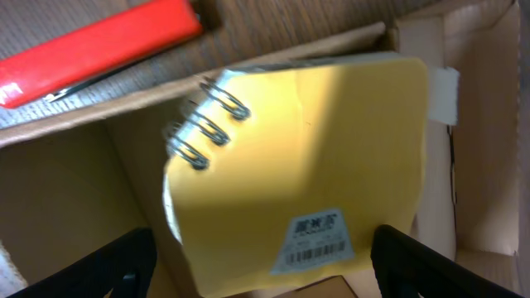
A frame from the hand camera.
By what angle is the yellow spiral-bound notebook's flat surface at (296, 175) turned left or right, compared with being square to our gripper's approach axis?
Right by 10°.
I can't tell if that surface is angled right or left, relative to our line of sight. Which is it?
Right.
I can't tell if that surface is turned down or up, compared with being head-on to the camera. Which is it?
Down.
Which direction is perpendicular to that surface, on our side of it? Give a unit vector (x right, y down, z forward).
x=0.18, y=0.30, z=-0.94
